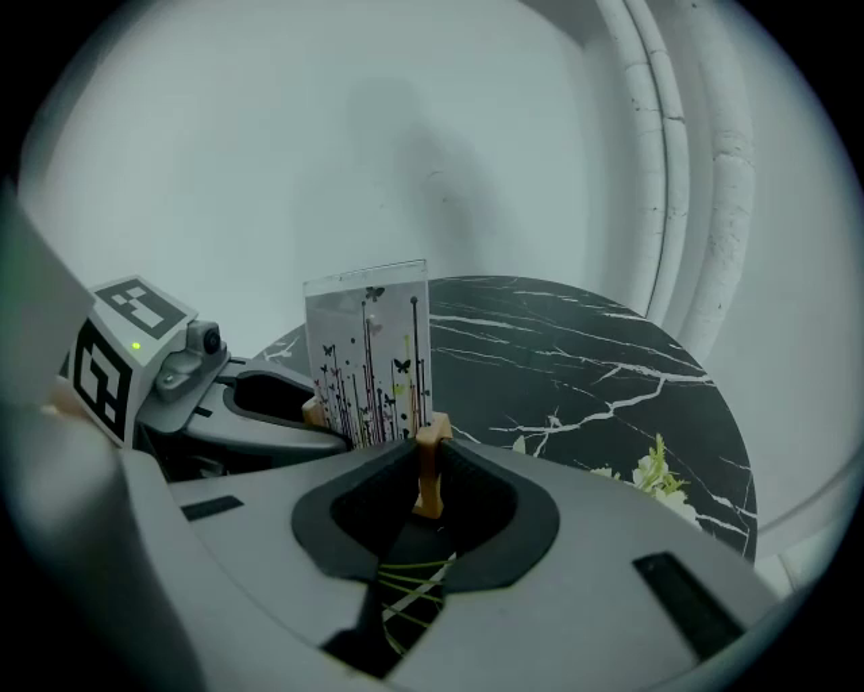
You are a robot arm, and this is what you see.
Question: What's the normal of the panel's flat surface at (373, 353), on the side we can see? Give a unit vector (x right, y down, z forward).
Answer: (-0.35, 0.14, -0.93)

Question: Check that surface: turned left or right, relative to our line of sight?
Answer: left

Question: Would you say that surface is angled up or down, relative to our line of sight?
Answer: down

